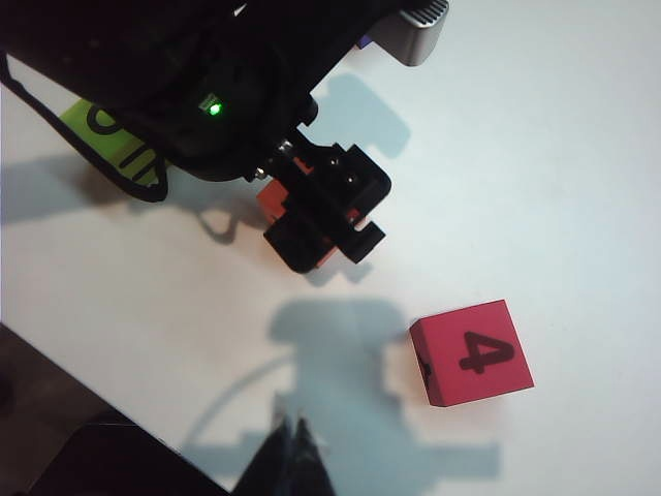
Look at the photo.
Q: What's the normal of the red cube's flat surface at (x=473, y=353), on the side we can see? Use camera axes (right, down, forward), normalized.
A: [-0.04, -0.30, -0.95]
